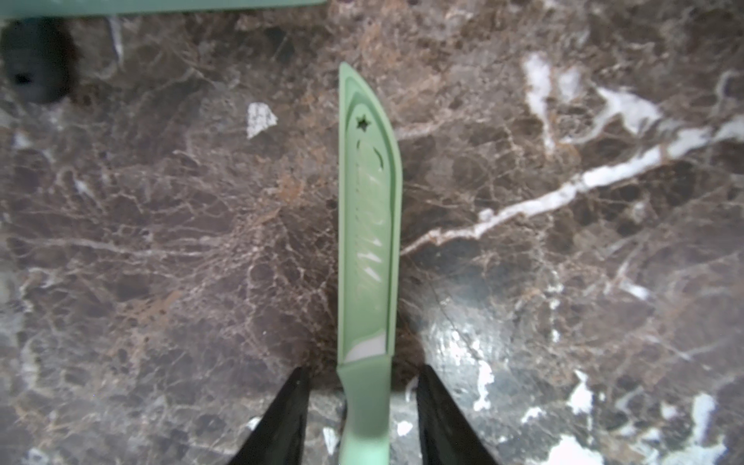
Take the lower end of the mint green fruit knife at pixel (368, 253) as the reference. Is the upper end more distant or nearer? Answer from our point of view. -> nearer
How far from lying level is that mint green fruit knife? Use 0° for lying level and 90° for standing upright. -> 4 degrees
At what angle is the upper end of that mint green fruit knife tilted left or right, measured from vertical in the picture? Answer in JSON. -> {"direction": "none", "degrees": 0}
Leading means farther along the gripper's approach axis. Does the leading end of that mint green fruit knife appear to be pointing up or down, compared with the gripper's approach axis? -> up
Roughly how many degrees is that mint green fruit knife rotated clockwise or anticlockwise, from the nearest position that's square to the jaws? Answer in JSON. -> {"direction": "none", "degrees": 0}
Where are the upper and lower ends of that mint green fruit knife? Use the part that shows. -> (366, 62) and (369, 464)
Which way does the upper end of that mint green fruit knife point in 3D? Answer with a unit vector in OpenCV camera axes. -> [0.00, -0.99, -0.14]
